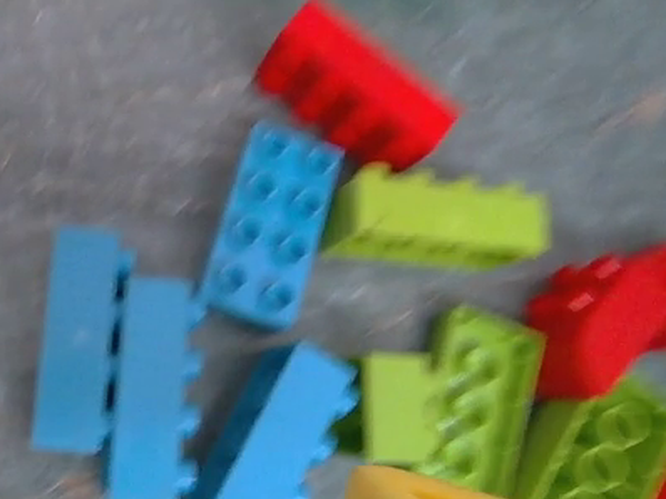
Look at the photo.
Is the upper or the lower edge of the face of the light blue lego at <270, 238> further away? The upper edge
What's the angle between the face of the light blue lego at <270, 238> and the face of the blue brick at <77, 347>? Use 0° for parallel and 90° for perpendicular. 3°
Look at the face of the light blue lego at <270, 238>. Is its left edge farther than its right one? No
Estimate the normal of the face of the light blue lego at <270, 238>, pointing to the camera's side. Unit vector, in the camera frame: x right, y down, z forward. (0.39, -0.22, -0.89)
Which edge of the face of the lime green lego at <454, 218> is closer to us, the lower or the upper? The lower edge
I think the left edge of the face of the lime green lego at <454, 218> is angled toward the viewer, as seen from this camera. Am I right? Yes
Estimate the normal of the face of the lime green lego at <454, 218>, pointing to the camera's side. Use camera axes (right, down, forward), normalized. (0.40, -0.22, -0.89)
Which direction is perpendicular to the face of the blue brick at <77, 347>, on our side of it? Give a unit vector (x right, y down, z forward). (0.35, -0.23, -0.91)
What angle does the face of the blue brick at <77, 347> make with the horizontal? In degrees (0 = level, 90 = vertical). 3°
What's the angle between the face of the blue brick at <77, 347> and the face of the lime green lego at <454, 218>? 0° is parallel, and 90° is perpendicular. 3°
